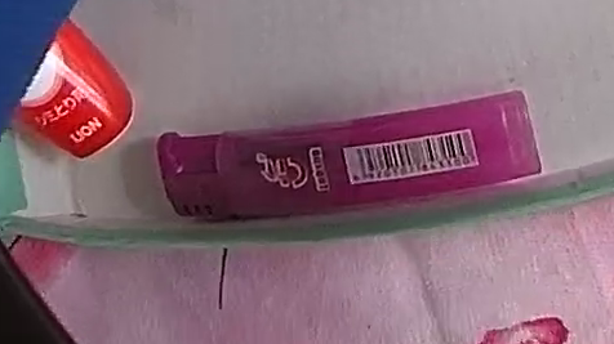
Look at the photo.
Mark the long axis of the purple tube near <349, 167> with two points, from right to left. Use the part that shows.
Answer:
<536, 130> and <160, 183>
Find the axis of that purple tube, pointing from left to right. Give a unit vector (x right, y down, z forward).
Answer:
[0.95, -0.15, -0.27]
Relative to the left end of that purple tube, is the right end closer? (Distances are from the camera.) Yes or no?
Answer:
yes
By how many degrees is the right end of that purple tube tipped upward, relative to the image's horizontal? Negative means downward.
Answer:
8
